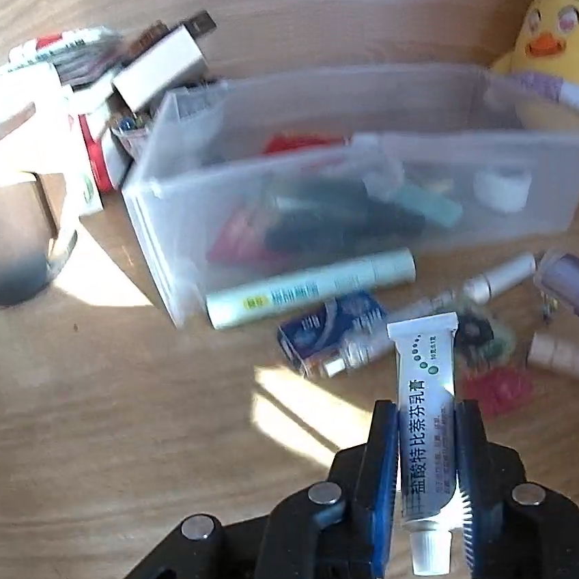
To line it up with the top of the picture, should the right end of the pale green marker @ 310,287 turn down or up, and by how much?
turn it 15° down
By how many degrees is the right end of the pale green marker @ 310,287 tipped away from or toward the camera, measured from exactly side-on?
6° away from the camera
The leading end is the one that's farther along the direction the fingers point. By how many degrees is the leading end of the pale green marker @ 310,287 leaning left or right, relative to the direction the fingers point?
67° right
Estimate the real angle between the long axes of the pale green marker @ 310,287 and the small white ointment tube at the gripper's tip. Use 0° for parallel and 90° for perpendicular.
66°
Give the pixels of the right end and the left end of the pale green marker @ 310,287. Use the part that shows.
414,261 and 207,315
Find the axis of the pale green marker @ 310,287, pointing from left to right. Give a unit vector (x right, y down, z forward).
[0.97, -0.25, 0.04]
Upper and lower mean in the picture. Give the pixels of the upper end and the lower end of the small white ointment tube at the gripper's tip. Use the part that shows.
425,312 and 429,524
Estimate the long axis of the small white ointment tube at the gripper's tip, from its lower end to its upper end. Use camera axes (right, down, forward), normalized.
[0.20, -0.71, 0.67]
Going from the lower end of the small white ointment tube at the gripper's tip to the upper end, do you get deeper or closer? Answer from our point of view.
deeper
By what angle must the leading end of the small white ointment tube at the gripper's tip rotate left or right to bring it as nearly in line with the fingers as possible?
turn it 1° right
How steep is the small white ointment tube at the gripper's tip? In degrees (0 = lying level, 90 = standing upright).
3°
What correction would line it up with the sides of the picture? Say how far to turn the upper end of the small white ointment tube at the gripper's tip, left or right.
turn it 1° right
